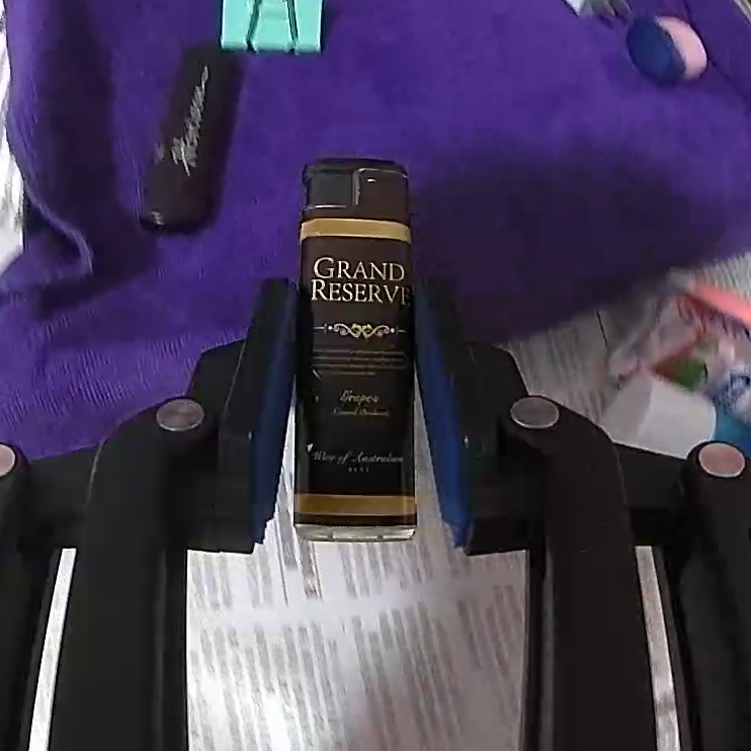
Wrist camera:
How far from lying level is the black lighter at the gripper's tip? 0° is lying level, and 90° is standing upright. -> 9°
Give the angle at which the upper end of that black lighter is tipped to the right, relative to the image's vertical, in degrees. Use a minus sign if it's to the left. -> 1
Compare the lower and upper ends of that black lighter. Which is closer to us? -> The lower end
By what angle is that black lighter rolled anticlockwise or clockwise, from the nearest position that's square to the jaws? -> Clockwise by 2°
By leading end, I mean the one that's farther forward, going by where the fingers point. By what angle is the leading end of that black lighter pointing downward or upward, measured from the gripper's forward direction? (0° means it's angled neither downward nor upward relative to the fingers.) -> Upward by 47°
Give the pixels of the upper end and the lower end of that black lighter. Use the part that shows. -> (360, 159) and (353, 540)
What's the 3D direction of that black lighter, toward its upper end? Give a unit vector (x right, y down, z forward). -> (0.01, -1.00, 0.10)
